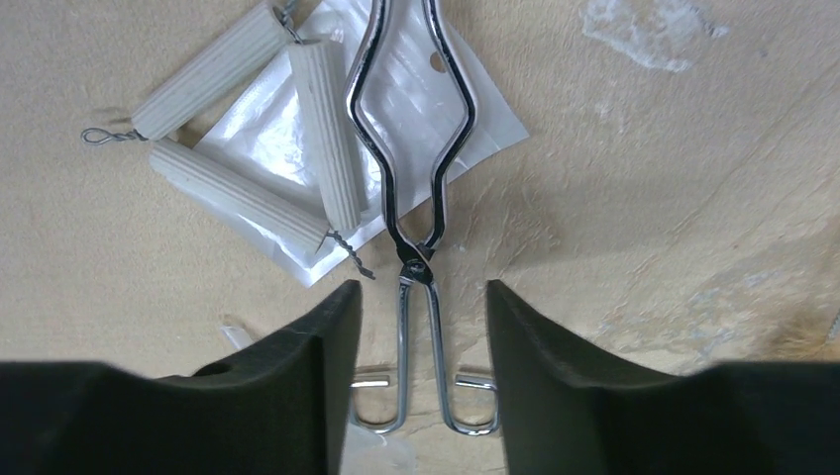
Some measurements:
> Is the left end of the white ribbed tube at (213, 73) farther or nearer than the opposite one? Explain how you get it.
Ends: left (139, 133); right (283, 15)
Axis, right to left (right, down, forward): x=-0.84, y=0.42, z=0.34
Result: farther
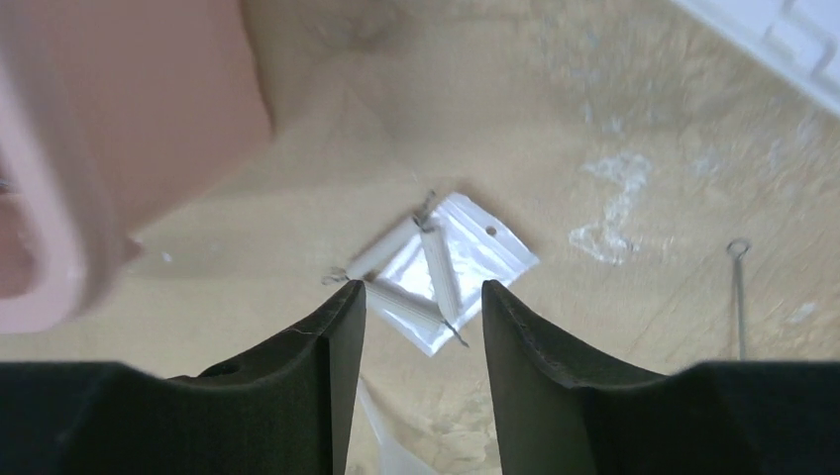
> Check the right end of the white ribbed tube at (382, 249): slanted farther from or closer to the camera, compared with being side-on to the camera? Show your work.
Ends: right (417, 223); left (347, 277)
Axis, left to right (right, down, forward): x=0.74, y=-0.56, z=-0.36
Result: closer
